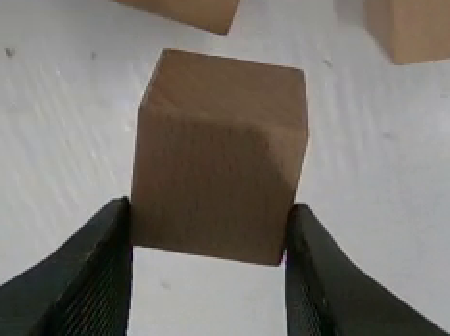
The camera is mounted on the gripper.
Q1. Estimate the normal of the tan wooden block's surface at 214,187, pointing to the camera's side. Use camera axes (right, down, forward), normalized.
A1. x=-0.02, y=0.44, z=-0.90

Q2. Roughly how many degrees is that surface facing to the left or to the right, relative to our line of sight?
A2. 2 degrees left

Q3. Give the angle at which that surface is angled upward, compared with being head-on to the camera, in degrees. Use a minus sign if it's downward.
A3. -27

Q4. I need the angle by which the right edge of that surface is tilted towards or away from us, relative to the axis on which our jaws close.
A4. 1 degree away

